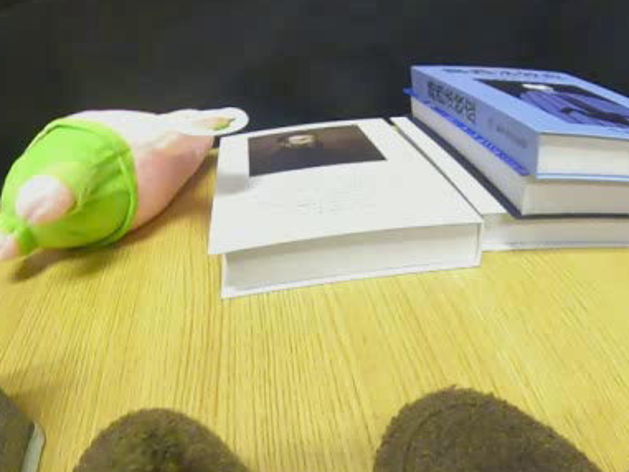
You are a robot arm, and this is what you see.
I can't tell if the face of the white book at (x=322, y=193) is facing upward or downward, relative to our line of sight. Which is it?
upward

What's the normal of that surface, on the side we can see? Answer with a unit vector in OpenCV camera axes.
x=-0.12, y=-0.86, z=-0.50

